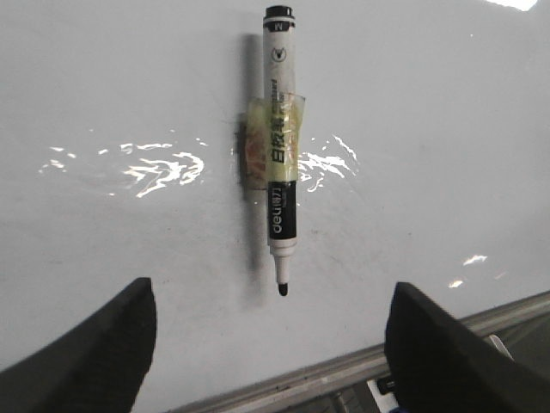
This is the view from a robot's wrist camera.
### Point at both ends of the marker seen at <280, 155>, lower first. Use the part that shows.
<282, 295> and <278, 5>

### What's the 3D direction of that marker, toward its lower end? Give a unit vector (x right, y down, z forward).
x=0.01, y=0.99, z=0.12

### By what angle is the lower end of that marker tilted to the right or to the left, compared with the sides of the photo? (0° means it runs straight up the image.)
1° right

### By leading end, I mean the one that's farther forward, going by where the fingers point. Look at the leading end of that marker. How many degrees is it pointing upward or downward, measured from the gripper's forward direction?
74° up

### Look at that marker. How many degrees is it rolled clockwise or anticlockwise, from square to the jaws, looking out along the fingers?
3° anticlockwise

